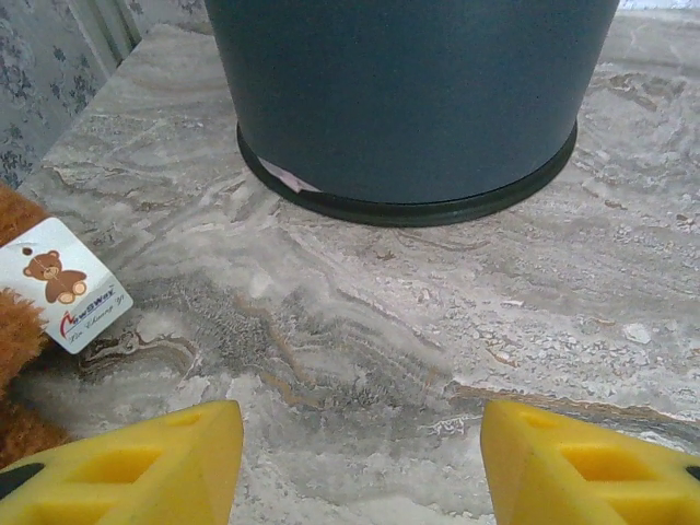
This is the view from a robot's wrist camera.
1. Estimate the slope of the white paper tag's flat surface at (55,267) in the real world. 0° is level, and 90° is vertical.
49 degrees
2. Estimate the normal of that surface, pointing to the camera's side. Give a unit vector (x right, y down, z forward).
x=0.59, y=-0.13, z=-0.79
